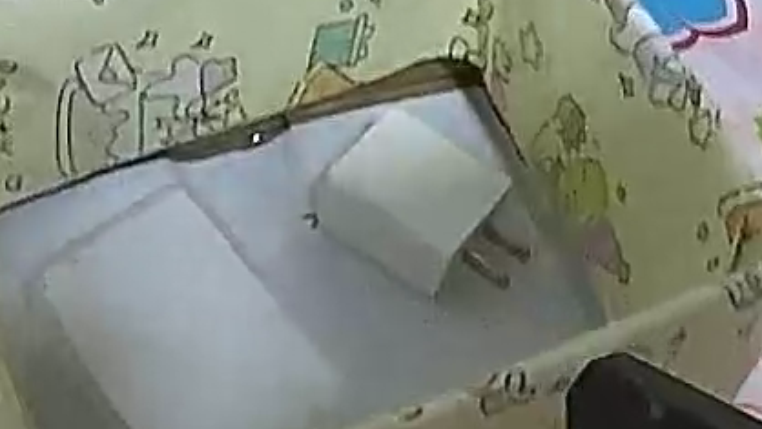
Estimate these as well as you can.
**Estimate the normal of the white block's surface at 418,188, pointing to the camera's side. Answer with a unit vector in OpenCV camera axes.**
(0.13, -0.54, -0.83)

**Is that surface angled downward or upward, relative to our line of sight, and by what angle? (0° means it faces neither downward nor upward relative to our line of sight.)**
35 degrees up

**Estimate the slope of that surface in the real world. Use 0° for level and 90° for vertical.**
2 degrees

